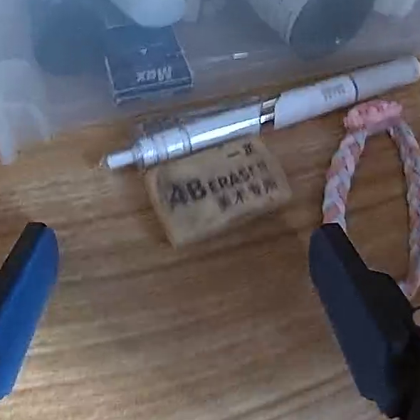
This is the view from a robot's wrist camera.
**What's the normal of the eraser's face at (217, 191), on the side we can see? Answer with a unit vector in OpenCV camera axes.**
x=0.09, y=-0.42, z=-0.90

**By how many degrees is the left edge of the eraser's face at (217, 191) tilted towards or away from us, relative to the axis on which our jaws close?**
1° towards

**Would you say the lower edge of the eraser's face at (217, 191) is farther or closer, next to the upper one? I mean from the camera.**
Closer

